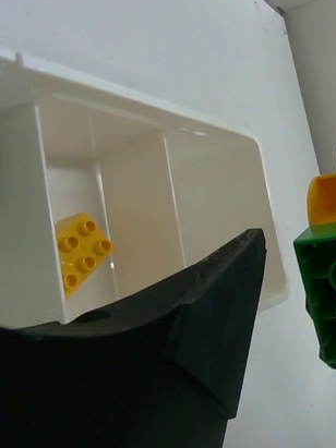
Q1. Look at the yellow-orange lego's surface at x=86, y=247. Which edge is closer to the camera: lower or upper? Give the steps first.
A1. Normal (right, down, forward): x=0.77, y=-0.20, z=-0.61
Result: Lower.

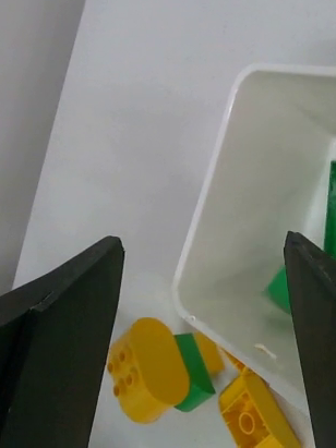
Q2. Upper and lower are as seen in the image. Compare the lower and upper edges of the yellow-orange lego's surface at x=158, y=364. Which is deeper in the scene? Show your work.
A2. Normal (right, down, forward): x=0.55, y=-0.61, z=-0.57
Result: Upper.

